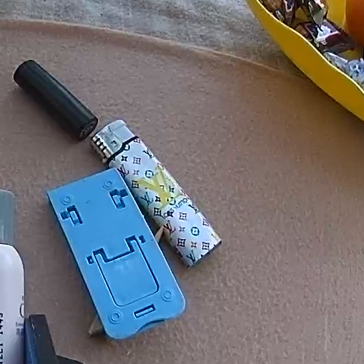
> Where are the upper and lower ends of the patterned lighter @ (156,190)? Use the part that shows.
(104,127) and (204,256)
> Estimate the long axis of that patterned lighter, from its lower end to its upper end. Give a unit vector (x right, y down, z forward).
x=-0.63, y=-0.76, z=0.16
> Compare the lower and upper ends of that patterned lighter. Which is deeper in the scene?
The upper end.
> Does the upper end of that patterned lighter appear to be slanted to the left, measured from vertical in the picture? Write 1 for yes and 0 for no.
1
